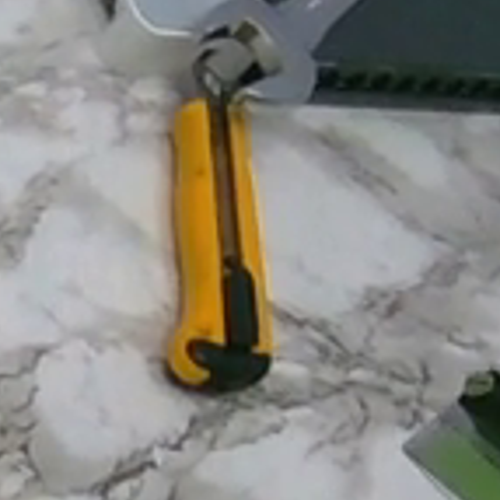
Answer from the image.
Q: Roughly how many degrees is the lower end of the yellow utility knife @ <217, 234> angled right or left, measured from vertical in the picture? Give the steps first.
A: Ends: lower <228, 390>; upper <206, 71>
Result: right by 4°
